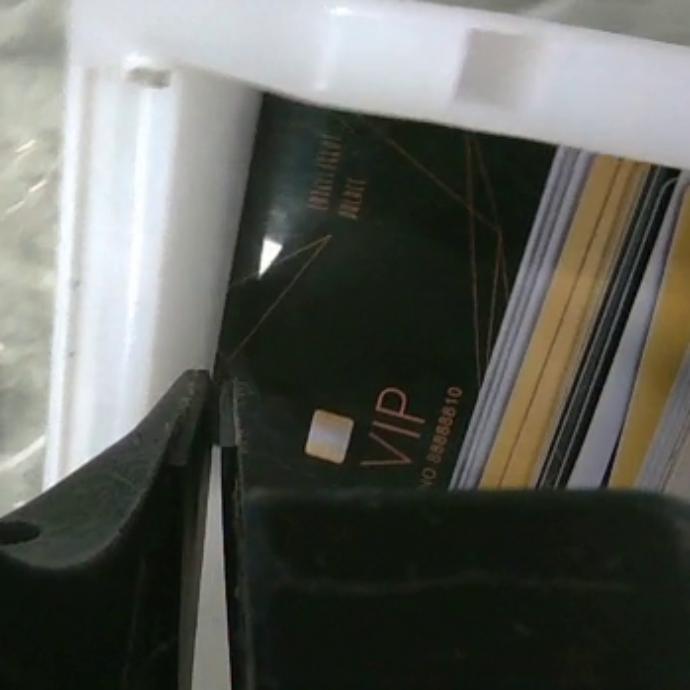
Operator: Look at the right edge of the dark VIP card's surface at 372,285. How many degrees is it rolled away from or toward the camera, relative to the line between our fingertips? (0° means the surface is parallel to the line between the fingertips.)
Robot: 8 deg toward the camera
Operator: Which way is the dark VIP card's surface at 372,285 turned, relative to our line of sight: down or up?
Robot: Down
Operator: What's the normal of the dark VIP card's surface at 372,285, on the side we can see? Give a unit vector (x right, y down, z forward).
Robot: [-0.01, 0.29, -0.96]
